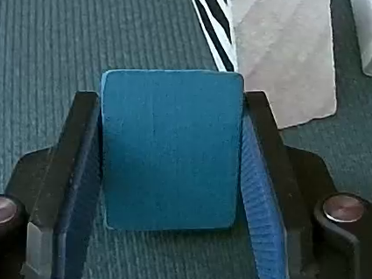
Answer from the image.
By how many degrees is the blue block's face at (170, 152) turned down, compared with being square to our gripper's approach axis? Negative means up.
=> -13
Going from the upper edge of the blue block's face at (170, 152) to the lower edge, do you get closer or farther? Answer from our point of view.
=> farther
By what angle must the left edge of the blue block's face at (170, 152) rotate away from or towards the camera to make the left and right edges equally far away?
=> turn it 3° away from the camera
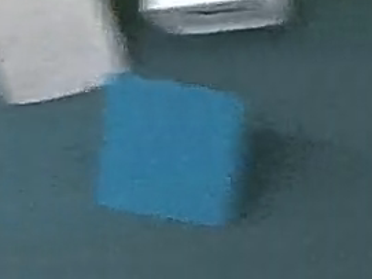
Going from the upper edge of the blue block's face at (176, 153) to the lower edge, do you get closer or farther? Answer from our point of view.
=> farther
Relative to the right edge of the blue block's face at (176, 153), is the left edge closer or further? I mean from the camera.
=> further
